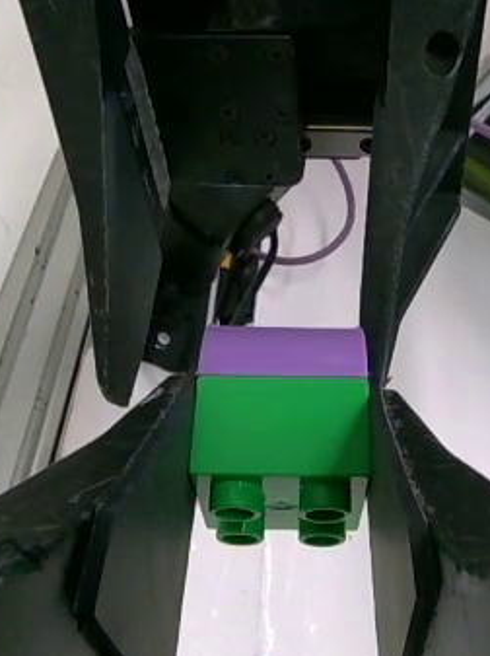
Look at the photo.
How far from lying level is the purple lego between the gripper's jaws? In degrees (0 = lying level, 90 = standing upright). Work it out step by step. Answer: Ends: right (366, 353); left (199, 353)
Axis, left to right (right, down, forward): [1.00, 0.00, -0.07]
Up: [0.48, -0.53, -0.70]
Result: 31°
